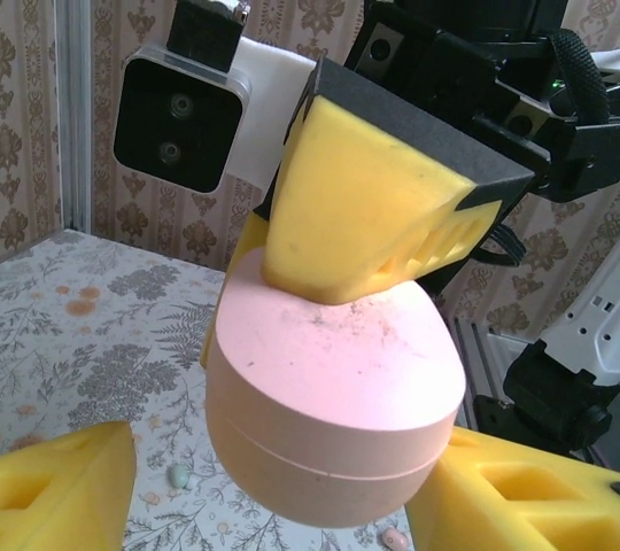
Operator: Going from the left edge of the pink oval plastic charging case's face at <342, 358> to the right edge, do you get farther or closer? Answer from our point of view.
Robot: farther
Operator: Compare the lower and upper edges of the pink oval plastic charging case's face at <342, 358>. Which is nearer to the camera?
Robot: the lower edge
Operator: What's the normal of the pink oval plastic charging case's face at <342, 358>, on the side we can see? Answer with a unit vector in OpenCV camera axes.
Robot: (0.25, -0.78, -0.57)
